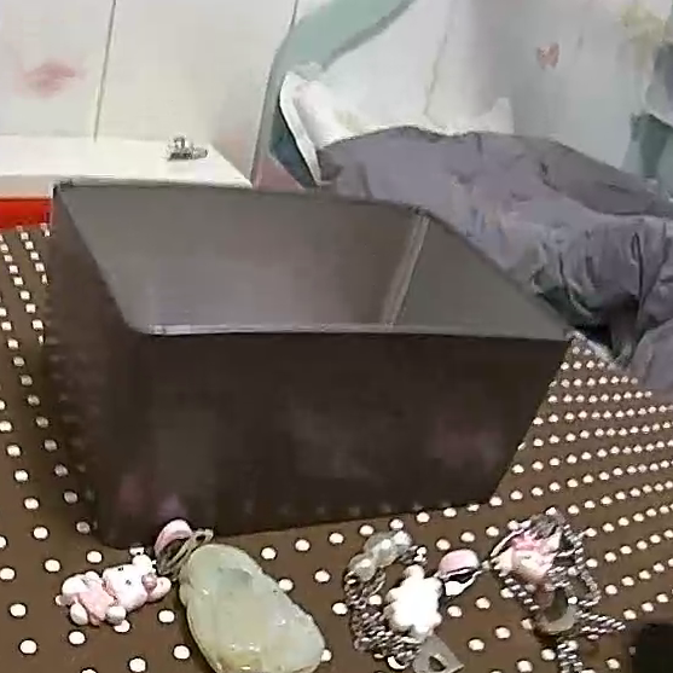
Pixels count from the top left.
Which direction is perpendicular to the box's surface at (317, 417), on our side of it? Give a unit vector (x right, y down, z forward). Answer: [0.46, 0.53, -0.71]
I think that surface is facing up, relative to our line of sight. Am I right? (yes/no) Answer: No.
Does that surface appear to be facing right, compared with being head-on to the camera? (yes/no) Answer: Yes.
